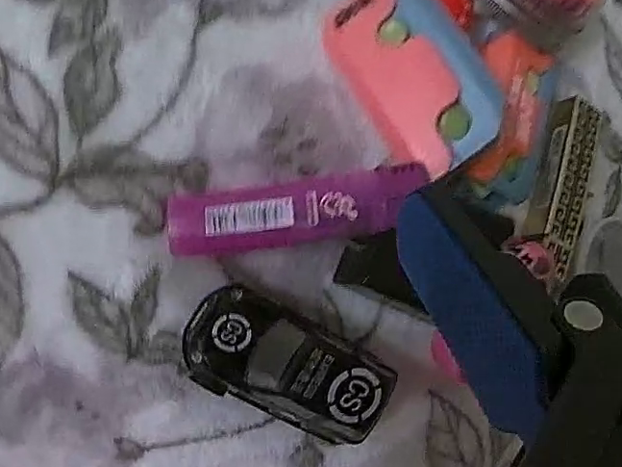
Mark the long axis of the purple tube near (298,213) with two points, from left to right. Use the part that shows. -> (166,232) and (429,187)
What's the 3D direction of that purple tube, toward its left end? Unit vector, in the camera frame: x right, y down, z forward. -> (-0.99, 0.15, -0.01)
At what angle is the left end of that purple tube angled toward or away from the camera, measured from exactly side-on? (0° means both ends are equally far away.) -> 0°
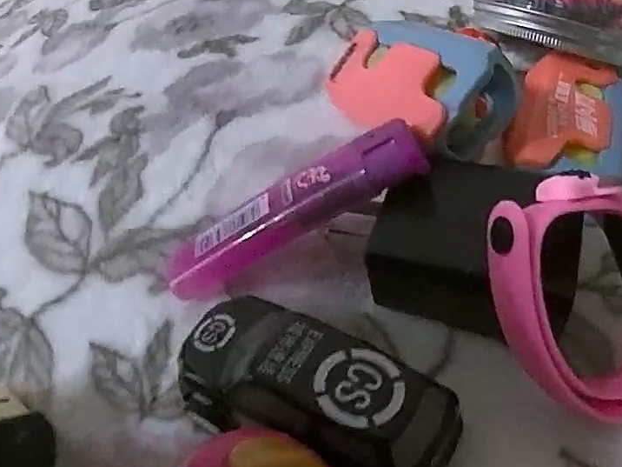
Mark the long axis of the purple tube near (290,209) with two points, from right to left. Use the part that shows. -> (417,140) and (169,287)
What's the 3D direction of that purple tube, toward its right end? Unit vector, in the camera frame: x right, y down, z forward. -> (0.82, -0.47, -0.32)
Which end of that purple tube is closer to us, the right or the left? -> The right end
